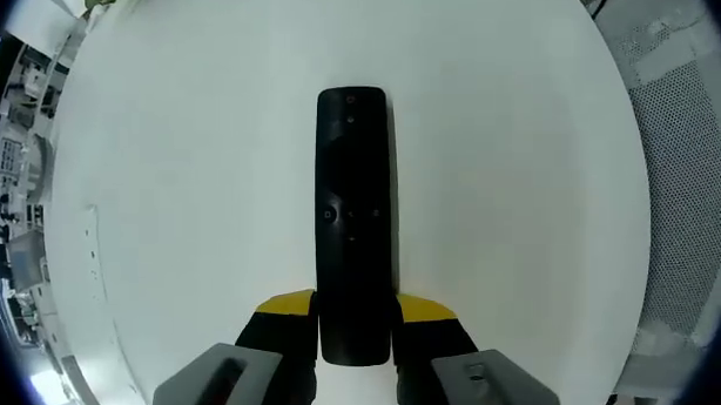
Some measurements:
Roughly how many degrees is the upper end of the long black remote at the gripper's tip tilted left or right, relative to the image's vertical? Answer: 1 deg left
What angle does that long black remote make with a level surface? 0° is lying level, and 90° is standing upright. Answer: 4 deg
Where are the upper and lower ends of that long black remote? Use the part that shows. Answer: (352,87) and (356,365)
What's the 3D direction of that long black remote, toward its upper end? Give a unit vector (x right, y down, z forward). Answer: [-0.02, -1.00, 0.09]
